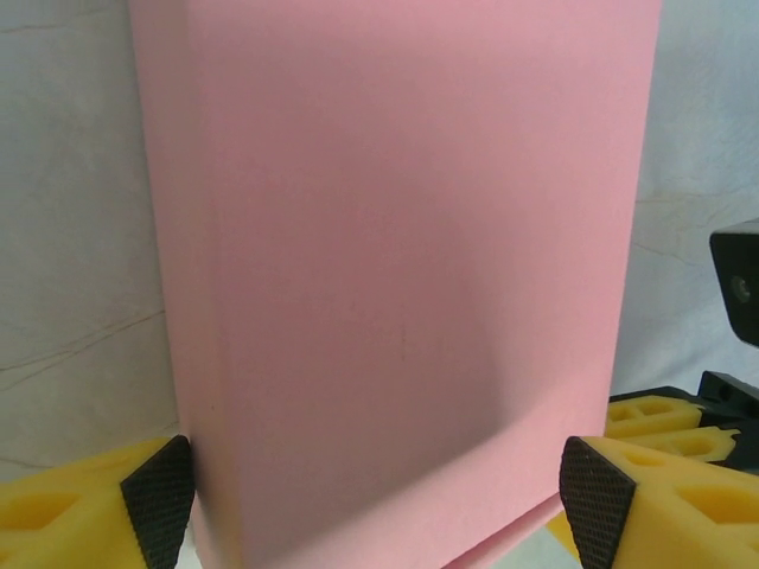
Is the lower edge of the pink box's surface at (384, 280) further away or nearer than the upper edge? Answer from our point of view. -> further away
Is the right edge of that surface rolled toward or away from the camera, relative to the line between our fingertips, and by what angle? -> 32 degrees away from the camera
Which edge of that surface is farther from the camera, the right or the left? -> the right edge
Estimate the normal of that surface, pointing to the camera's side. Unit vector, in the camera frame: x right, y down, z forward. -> x=0.55, y=0.21, z=-0.81
